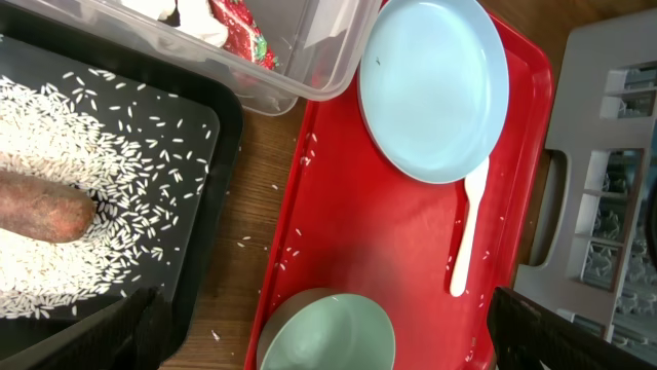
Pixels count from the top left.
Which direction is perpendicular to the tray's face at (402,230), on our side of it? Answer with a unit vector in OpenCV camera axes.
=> x=0.43, y=0.09, z=-0.90
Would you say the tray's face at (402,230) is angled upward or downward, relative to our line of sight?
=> down
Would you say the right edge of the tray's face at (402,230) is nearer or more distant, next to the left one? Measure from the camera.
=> more distant
